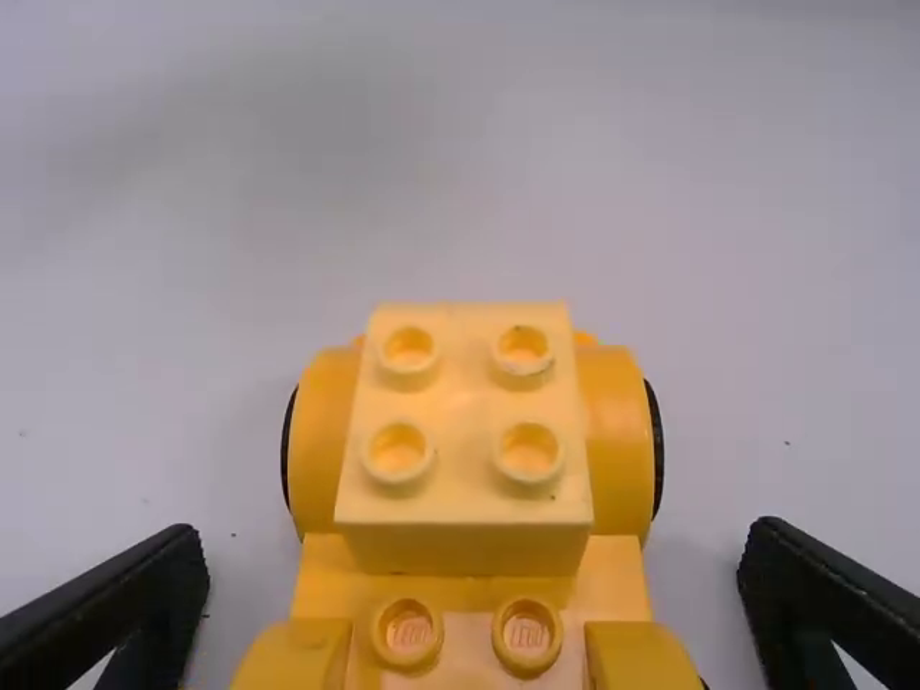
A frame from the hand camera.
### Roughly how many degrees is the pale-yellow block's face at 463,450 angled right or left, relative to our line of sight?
2 degrees left.

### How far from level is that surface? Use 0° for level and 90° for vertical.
3 degrees.

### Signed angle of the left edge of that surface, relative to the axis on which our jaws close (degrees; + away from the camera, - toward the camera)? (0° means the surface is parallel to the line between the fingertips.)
1

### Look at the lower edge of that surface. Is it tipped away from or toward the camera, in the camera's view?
Toward.

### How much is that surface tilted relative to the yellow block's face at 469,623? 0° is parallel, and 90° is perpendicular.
6 degrees.

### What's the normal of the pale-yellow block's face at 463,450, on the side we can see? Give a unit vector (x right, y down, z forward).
(-0.04, -0.60, -0.80)

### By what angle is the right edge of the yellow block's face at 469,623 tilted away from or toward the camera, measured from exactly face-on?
1 degree toward.

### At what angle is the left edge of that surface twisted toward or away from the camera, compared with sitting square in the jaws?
1 degree away.

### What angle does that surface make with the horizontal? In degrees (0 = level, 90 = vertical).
3 degrees.

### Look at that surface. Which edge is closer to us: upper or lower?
Lower.

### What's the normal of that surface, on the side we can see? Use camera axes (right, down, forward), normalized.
(-0.04, -0.68, -0.73)

